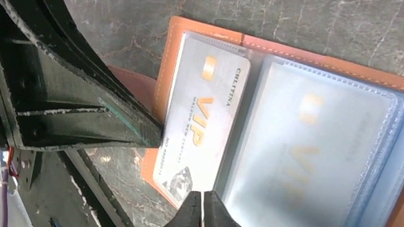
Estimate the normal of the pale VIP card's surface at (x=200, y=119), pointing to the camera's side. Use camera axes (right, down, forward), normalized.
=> (-0.79, -0.07, -0.61)
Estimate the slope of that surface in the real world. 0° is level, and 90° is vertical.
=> 6 deg
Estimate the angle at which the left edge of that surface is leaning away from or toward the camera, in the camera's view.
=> away from the camera by 53 deg
